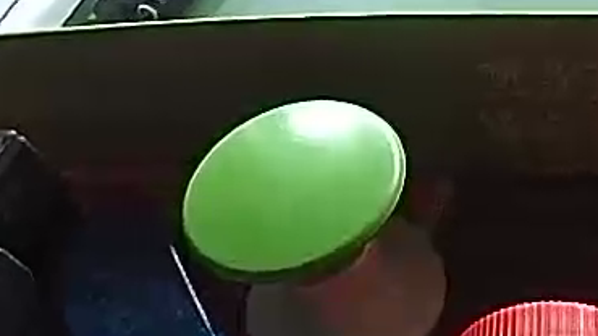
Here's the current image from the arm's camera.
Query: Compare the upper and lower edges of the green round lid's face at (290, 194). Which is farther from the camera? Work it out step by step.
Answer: Normal (right, down, forward): (-0.30, -0.67, -0.67)
Result: upper
